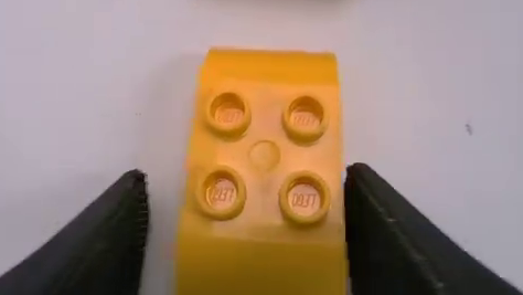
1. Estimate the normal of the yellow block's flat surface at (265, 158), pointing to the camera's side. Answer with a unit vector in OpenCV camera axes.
[-0.04, -0.25, -0.97]
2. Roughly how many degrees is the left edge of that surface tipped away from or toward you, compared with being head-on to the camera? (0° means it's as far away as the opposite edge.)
2 degrees away.
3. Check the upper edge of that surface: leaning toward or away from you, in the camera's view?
Away.
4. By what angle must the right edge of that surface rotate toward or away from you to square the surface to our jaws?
Turn it 4 degrees away from me.
